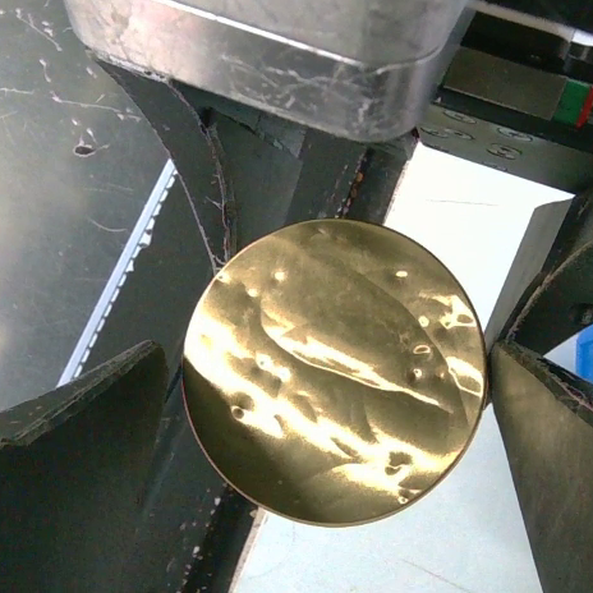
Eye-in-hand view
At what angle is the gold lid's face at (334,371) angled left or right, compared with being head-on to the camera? left by 6°
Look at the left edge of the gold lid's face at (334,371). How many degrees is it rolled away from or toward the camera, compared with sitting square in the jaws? away by 6°
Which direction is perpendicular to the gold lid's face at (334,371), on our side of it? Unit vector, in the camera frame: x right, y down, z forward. x=-0.18, y=-0.17, z=-0.97
